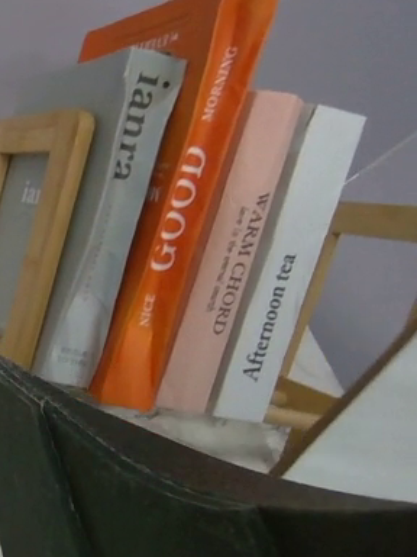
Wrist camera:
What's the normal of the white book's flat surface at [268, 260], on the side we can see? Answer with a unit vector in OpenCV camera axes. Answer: x=0.64, y=0.20, z=-0.74
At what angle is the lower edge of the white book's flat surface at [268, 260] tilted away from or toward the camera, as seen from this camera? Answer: Away by 14°
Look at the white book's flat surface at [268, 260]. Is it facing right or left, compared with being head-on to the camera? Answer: Right
